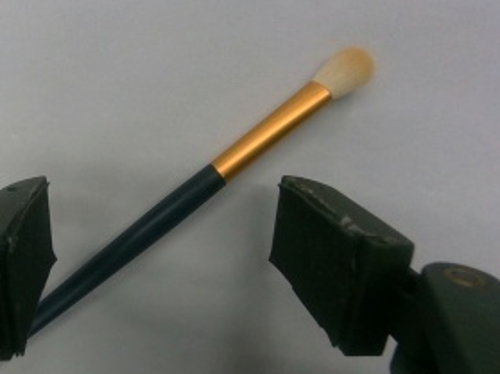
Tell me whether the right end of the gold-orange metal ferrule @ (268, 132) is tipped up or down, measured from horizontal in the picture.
Up.
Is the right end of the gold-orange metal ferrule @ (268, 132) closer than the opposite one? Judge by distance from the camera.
No.
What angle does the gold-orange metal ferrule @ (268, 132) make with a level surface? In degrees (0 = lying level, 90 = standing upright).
0°.
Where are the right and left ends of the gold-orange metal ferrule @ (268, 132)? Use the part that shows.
(324, 87) and (218, 172)
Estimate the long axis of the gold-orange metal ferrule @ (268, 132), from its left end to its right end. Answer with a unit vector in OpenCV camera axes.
x=0.77, y=-0.62, z=0.13
